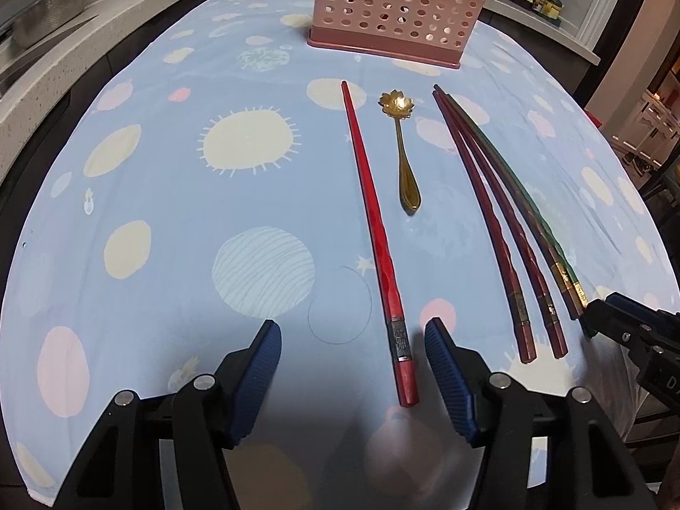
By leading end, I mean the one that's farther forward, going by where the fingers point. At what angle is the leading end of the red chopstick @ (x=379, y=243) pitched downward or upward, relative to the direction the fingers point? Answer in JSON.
{"direction": "up", "degrees": 45}
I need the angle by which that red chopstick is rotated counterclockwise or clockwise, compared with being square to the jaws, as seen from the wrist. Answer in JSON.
{"direction": "CCW", "degrees": 11}
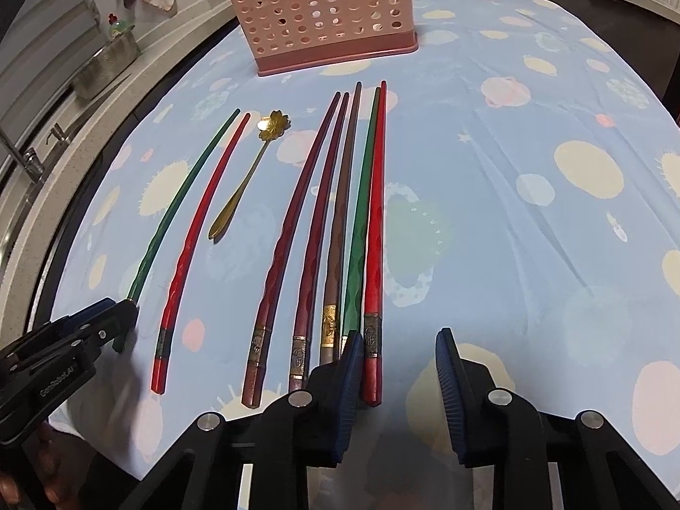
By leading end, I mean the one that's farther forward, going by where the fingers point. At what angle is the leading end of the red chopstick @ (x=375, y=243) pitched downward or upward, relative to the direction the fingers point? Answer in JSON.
{"direction": "up", "degrees": 47}
